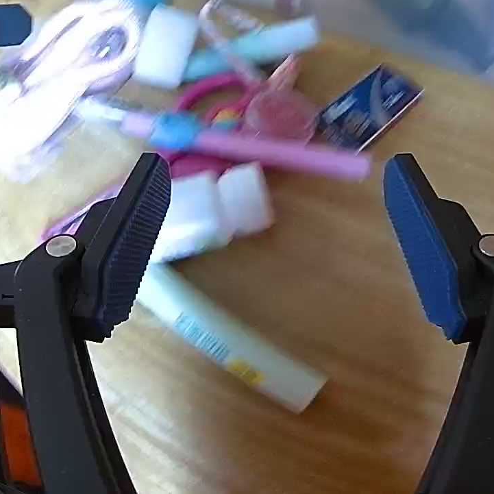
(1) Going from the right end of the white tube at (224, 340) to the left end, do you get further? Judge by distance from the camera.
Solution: yes
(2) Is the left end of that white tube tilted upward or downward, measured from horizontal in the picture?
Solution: up
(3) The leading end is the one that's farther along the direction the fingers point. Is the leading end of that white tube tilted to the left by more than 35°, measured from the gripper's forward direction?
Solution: yes
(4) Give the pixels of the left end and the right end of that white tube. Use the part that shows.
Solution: (141, 274) and (314, 398)
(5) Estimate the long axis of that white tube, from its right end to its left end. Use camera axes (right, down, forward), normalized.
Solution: (-0.78, -0.53, 0.32)
